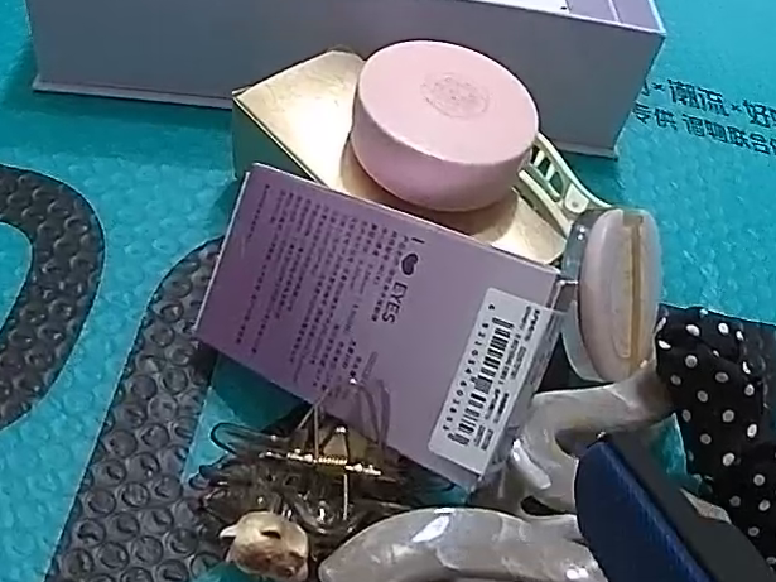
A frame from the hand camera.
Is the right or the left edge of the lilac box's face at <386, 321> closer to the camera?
right
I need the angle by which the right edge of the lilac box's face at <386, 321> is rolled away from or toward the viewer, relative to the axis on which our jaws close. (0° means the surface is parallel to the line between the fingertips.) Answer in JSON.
{"direction": "toward", "degrees": 39}
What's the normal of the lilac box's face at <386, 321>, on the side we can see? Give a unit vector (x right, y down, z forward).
[-0.47, -0.11, -0.87]
